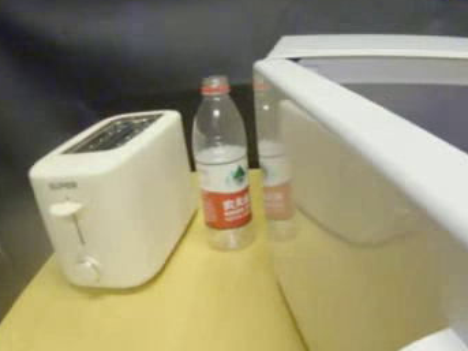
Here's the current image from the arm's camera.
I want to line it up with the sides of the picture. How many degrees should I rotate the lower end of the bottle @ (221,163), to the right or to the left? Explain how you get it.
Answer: Ends: lower (231,250); upper (216,75)
Result: turn it left by 5 degrees
